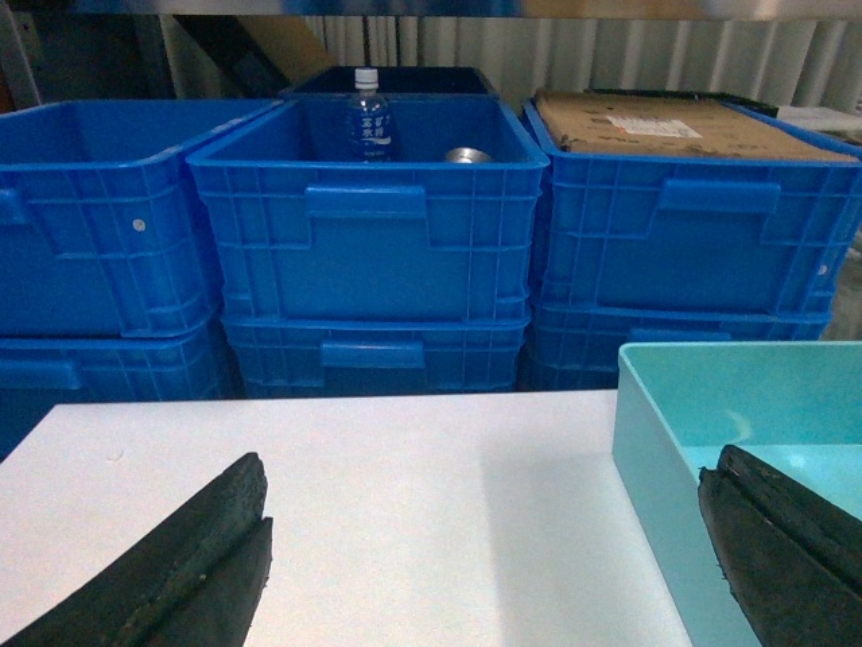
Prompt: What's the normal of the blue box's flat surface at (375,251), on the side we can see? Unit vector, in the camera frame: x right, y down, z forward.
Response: (-0.01, 0.53, -0.85)

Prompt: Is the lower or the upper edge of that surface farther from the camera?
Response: Lower.

